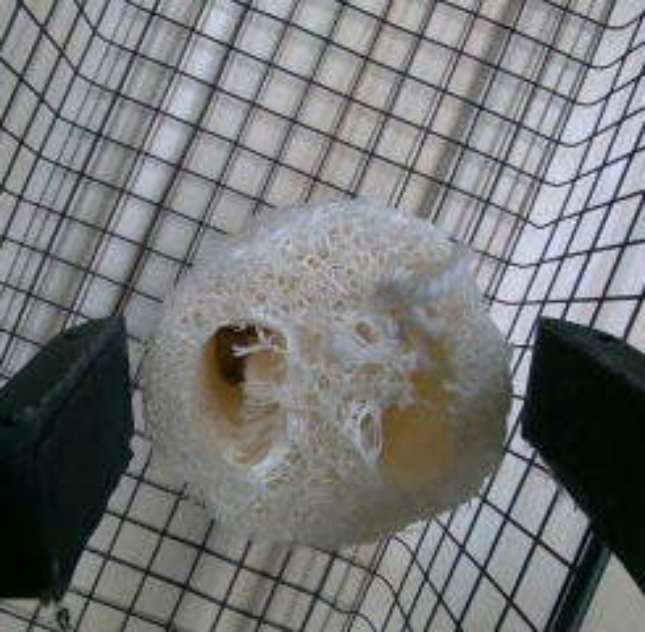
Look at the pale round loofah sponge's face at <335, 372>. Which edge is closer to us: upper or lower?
The upper edge.

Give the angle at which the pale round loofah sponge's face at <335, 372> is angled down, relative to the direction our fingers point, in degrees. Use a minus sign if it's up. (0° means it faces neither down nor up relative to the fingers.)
-2

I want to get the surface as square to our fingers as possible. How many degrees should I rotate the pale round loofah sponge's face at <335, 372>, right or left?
Turn it 5 degrees right.

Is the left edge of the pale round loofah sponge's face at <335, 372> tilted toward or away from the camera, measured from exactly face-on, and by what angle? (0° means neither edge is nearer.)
0 degrees.

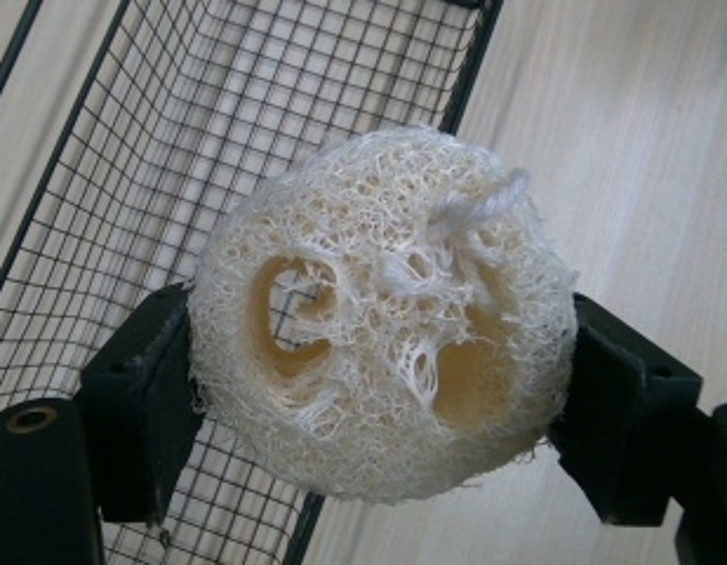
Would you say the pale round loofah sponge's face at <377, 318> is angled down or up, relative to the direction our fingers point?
Up.

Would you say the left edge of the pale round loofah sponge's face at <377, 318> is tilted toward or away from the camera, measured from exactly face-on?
Toward the camera.

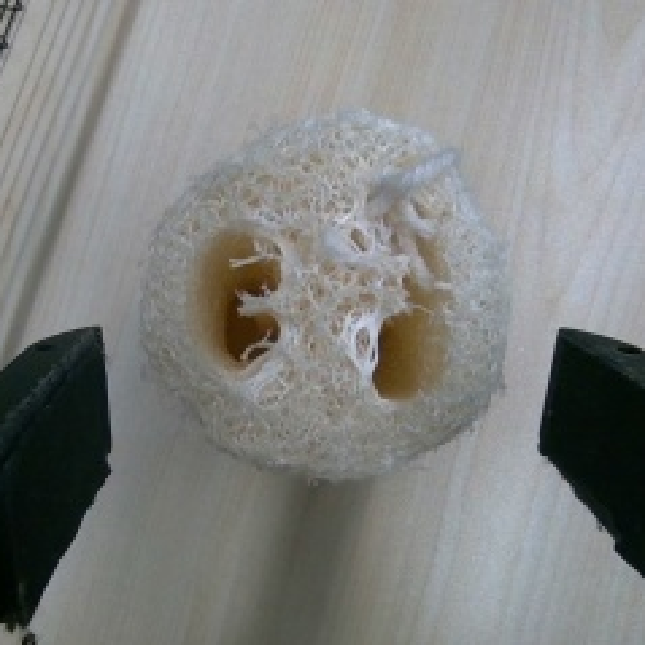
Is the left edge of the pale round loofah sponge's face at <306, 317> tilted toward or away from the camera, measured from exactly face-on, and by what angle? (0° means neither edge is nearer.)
6 degrees away from the camera.

